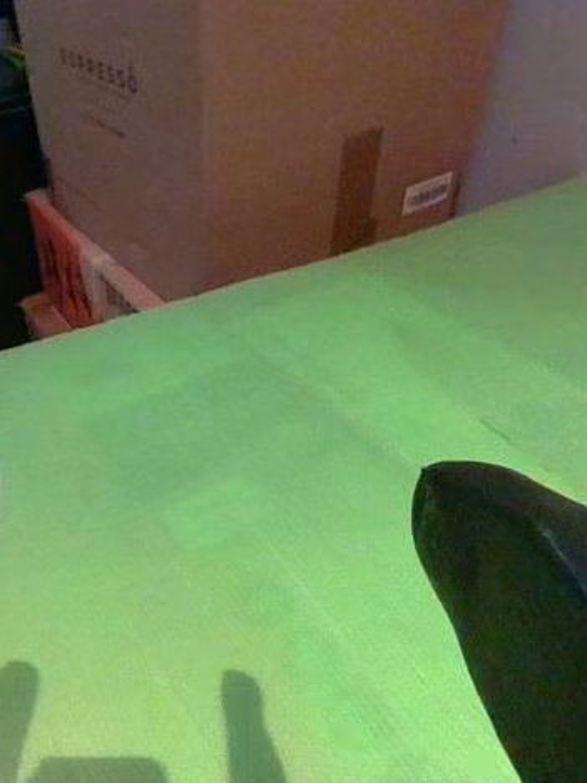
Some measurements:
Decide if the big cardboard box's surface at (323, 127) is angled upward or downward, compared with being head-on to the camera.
downward
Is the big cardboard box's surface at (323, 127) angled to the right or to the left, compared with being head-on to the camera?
to the right
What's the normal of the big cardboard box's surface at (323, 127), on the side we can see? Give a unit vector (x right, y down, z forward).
(0.63, 0.52, -0.58)
